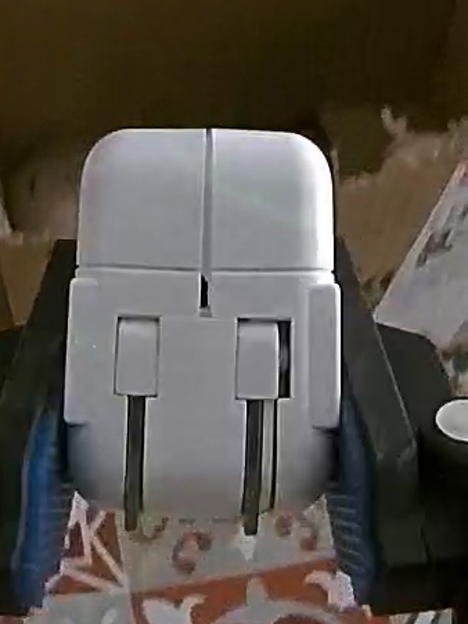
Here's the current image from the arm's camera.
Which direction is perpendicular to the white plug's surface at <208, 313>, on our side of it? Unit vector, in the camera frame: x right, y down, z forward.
[0.06, -0.06, -1.00]
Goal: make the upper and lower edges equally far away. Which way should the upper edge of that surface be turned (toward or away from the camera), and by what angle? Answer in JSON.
{"turn": "toward", "degrees": 3}
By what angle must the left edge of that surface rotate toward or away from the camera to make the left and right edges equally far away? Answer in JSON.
{"turn": "away", "degrees": 2}
